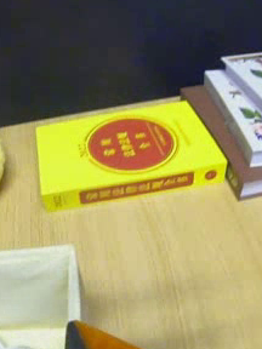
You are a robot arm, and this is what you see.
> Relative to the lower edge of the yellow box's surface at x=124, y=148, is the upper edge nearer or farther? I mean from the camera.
Farther
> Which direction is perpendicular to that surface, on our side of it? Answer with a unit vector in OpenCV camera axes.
[-0.06, -0.71, -0.70]
